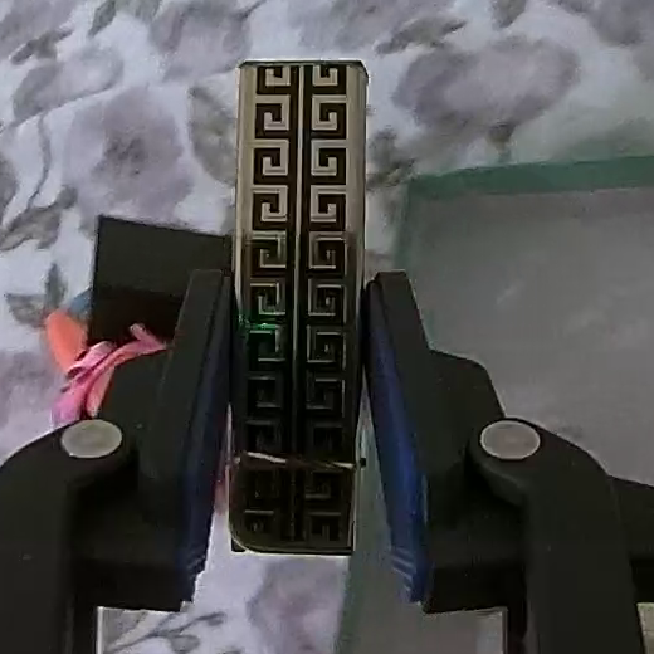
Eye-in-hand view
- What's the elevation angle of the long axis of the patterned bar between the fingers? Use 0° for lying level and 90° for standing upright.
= 21 degrees
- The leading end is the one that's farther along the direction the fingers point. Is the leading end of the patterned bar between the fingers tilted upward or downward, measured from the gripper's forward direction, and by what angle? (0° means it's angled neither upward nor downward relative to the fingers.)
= Up by 58 degrees
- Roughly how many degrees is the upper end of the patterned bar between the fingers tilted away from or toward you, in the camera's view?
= Away by 1 degree
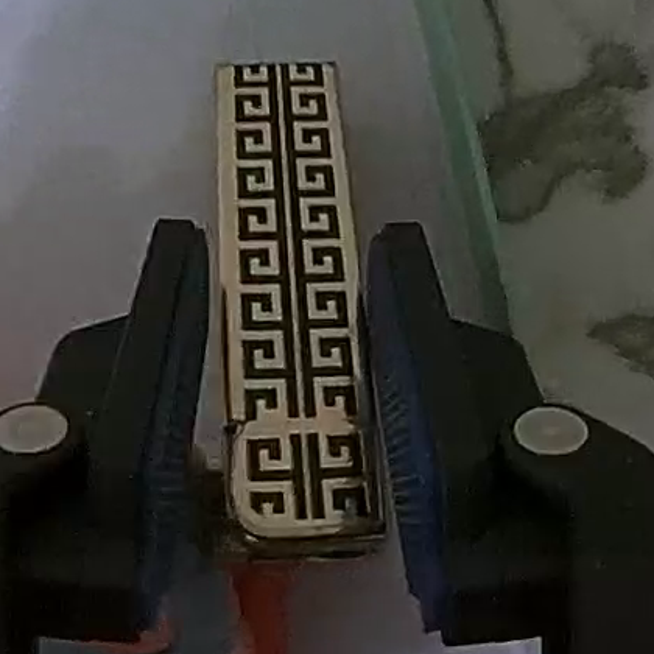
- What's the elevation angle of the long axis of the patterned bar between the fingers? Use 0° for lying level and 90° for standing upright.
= 12 degrees
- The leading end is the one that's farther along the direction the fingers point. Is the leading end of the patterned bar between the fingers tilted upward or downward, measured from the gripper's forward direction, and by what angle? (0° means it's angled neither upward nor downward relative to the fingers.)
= Up by 35 degrees
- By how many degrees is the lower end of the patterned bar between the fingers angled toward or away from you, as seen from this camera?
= Toward by 22 degrees
